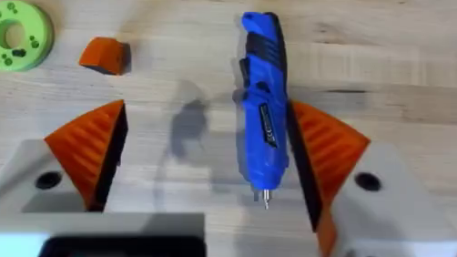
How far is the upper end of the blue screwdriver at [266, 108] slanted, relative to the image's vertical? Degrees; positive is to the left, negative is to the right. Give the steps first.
Ends: upper [264, 11]; lower [268, 208]
Result: 1
